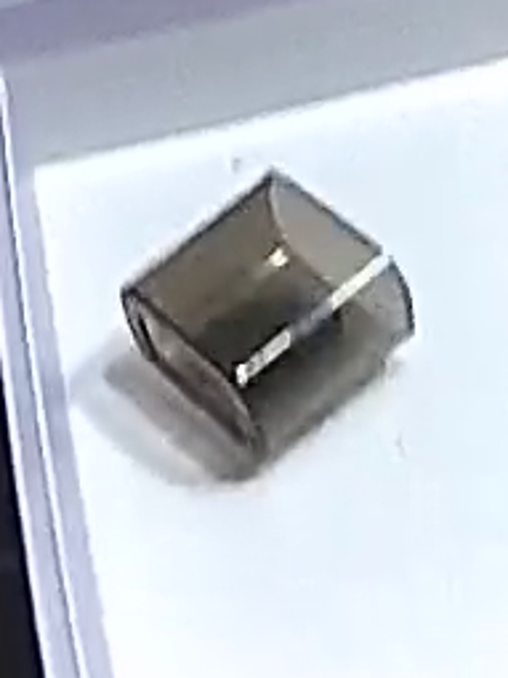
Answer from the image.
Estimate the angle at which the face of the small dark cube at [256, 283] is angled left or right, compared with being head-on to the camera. 15° left
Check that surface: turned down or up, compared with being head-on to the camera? up
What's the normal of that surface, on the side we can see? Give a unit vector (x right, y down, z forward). [-0.23, -0.47, -0.85]
